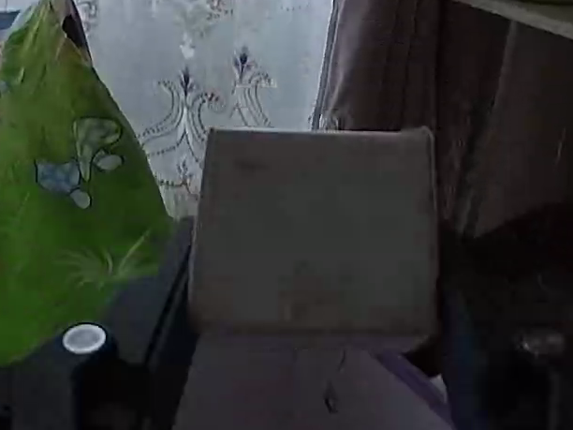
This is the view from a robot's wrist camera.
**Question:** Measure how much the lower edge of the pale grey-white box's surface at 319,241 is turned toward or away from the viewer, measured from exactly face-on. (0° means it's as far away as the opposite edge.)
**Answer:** 11 degrees toward the viewer

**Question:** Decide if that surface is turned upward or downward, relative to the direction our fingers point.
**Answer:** upward

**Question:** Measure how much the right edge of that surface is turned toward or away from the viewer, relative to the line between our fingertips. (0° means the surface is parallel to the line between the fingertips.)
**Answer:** 1 degree away from the viewer

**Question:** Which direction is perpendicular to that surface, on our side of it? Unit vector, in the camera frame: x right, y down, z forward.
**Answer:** [-0.02, -0.24, -0.97]

